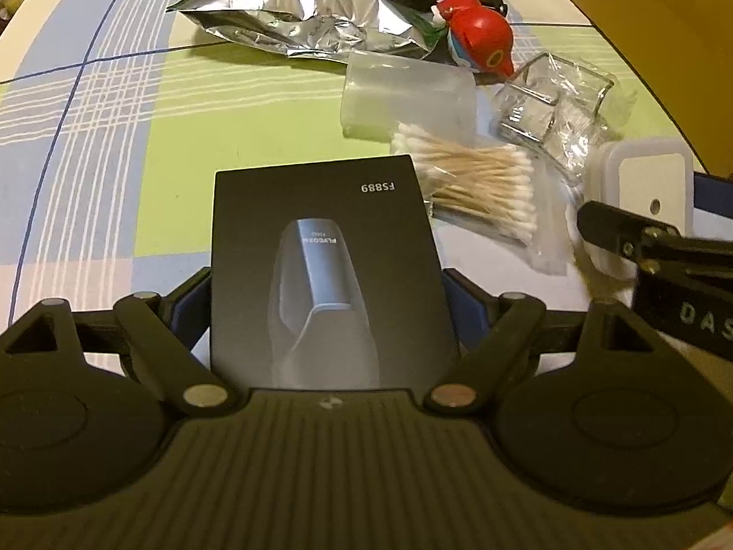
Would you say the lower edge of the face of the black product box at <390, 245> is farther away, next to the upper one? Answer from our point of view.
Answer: No.
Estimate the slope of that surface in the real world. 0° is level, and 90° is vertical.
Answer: 2°.
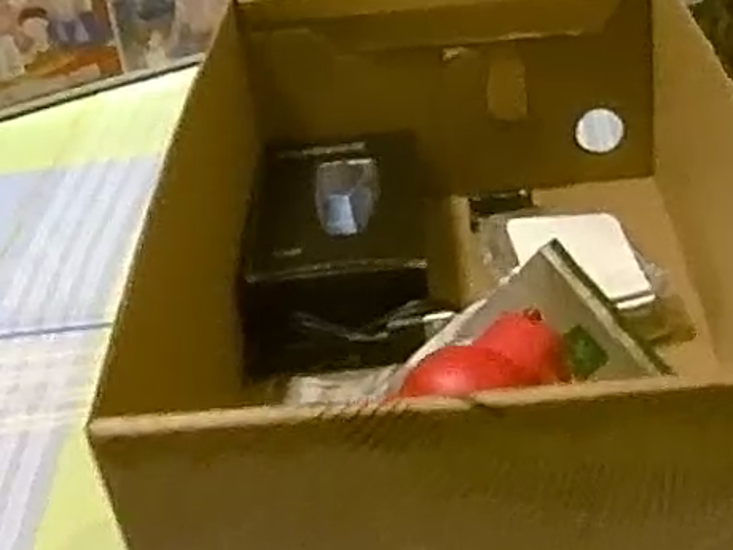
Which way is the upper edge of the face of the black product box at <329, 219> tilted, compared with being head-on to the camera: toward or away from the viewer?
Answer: Away from the viewer.
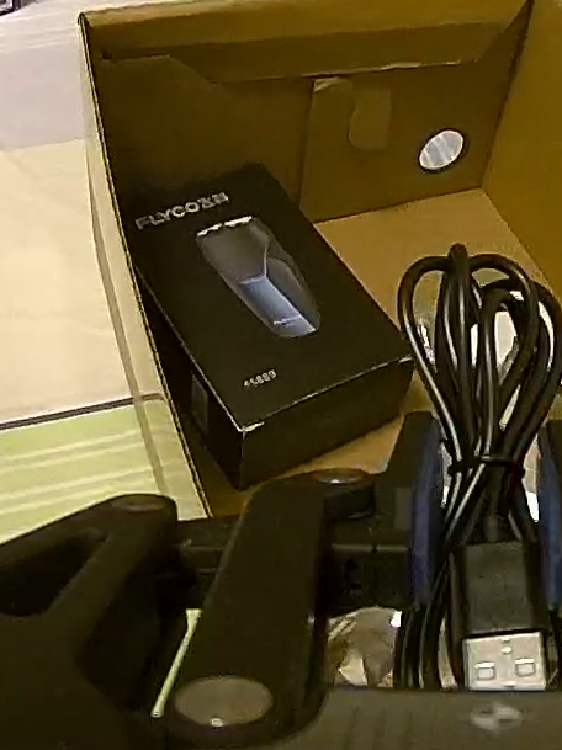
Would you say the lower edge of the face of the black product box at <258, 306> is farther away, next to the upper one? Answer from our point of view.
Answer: No.
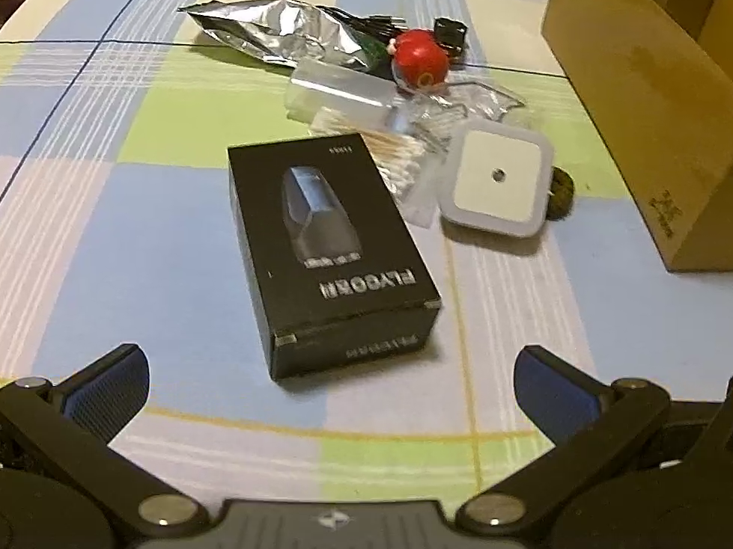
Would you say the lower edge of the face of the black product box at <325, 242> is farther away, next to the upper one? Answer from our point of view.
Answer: No.
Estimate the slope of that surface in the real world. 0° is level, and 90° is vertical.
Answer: 0°.
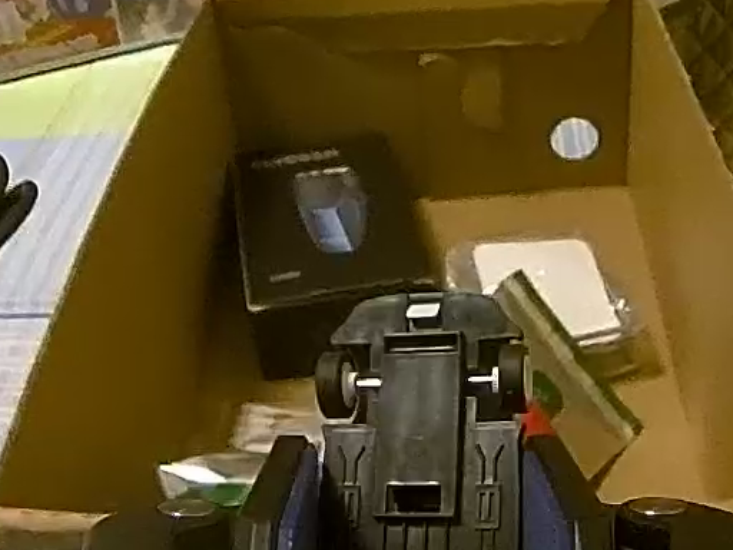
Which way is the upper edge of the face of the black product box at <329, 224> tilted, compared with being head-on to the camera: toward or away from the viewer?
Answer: Away from the viewer.
